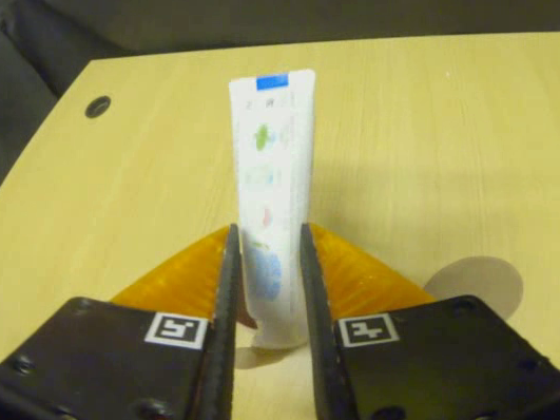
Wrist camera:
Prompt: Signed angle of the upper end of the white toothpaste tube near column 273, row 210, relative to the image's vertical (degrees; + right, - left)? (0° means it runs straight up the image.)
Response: 1

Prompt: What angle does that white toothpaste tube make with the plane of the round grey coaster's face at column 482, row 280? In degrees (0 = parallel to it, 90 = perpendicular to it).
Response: 42°

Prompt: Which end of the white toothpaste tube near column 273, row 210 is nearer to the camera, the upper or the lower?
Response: upper

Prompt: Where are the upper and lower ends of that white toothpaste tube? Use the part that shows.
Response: column 275, row 68 and column 272, row 348

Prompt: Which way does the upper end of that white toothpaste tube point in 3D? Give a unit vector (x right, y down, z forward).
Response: [0.01, -0.94, -0.34]

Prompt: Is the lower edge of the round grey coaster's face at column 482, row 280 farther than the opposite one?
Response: nope

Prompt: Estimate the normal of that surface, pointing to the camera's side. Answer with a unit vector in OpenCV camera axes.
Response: [-0.24, -0.39, -0.89]

